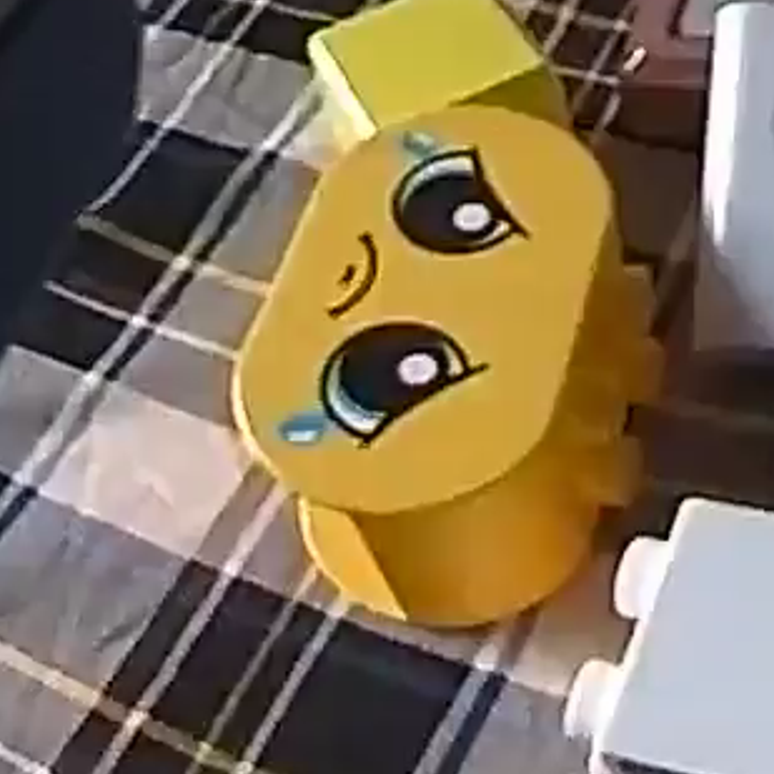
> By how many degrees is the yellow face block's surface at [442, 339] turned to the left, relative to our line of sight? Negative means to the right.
13
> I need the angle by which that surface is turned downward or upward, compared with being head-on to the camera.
35° upward.
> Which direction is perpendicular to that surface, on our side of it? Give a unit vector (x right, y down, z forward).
[-0.21, -0.54, -0.81]
